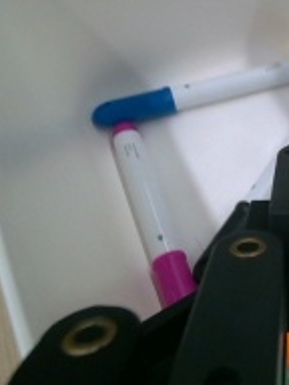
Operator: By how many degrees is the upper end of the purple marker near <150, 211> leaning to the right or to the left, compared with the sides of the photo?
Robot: 19° left.
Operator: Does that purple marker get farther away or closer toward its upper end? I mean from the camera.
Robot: Farther away.
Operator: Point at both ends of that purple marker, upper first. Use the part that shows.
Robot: <119, 123> and <182, 299>
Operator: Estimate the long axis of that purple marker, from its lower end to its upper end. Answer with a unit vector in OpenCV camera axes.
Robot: x=-0.28, y=-0.80, z=0.53
